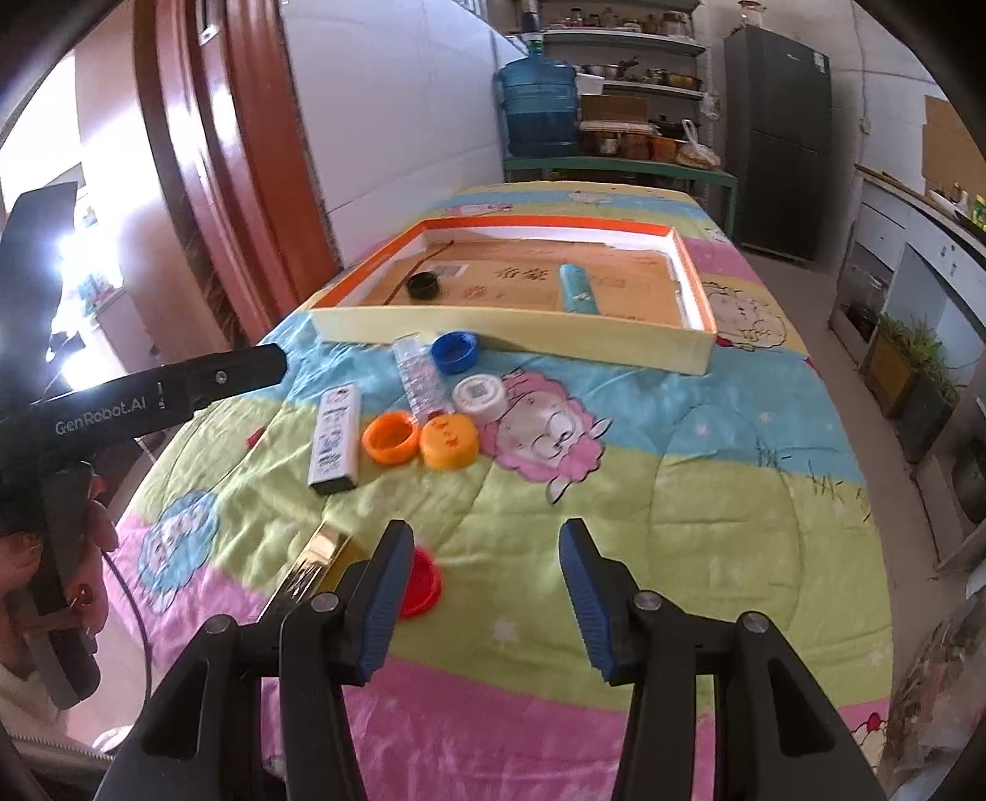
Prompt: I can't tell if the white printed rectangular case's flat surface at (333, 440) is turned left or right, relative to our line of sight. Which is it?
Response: Left

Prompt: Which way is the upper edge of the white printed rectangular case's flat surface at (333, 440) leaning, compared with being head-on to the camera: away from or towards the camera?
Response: Away from the camera

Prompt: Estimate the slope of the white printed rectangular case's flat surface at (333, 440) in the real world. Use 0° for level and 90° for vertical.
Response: 2 degrees

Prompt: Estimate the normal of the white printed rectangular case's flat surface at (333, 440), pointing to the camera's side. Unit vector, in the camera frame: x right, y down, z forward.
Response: (-0.14, -0.72, -0.68)

